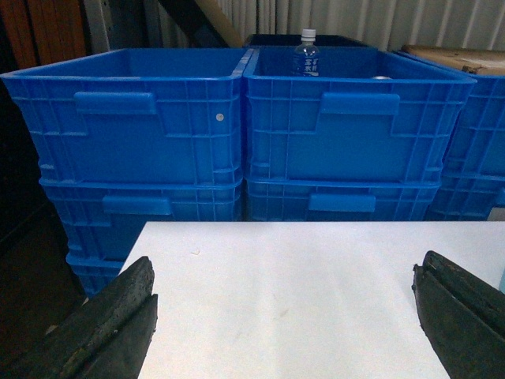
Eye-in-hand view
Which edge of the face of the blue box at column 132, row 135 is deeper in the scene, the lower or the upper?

the lower edge

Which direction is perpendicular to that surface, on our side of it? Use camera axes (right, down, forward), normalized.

x=-0.03, y=0.51, z=-0.86

